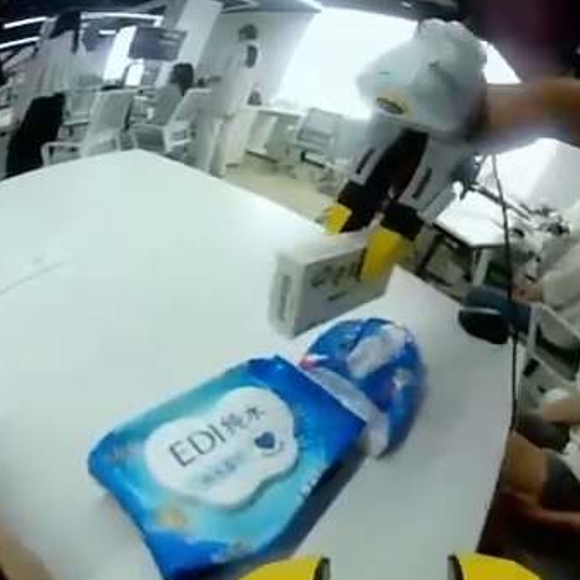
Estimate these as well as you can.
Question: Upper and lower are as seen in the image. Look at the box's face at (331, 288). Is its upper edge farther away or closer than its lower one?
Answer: closer

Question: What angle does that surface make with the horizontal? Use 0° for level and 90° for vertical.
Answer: 82°

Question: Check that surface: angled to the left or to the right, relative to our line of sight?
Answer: to the right

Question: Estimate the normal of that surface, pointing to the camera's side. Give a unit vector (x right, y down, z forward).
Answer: (0.65, 0.39, -0.65)

